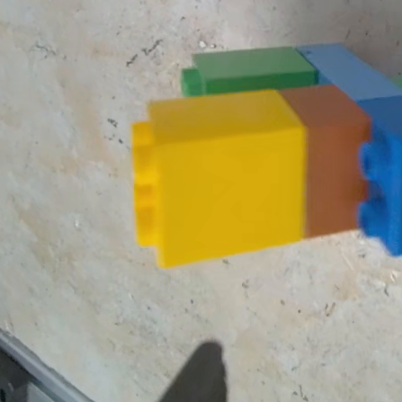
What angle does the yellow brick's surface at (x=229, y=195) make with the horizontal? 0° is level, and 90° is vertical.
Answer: 47 degrees
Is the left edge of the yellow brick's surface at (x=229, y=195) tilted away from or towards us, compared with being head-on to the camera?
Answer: towards
